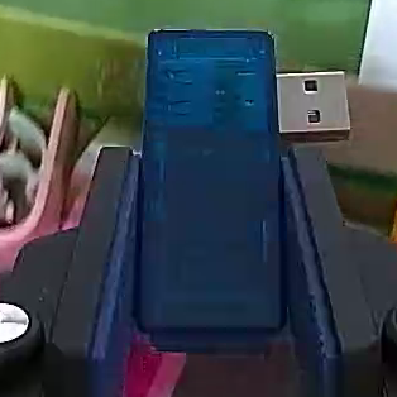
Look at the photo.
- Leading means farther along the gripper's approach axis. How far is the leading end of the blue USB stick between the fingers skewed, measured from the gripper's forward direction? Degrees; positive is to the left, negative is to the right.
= -2
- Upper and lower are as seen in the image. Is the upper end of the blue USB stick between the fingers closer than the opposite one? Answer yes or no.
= No
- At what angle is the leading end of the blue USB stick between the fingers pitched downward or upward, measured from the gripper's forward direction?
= 36° up
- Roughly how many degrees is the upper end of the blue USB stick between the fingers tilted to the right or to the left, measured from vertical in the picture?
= 2° right
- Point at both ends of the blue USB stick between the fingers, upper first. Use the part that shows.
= (214, 32) and (204, 352)
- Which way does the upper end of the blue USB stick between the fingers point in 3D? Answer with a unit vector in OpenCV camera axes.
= (0.03, -0.92, 0.39)
